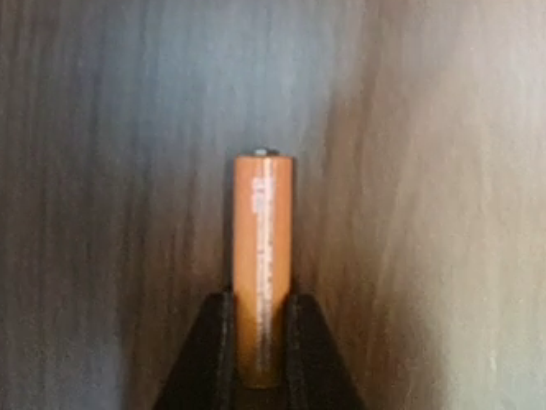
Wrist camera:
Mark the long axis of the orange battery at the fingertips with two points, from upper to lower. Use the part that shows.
(x=261, y=152) and (x=260, y=387)
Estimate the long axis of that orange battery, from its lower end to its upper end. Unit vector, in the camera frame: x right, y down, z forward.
[0.00, -1.00, -0.05]
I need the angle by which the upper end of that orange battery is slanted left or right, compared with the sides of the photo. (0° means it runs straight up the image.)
0 degrees
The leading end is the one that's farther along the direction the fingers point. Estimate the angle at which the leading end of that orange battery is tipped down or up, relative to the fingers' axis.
51 degrees up
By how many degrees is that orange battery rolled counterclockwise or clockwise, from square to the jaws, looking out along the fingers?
0 degrees
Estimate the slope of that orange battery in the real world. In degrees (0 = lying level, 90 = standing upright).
6 degrees
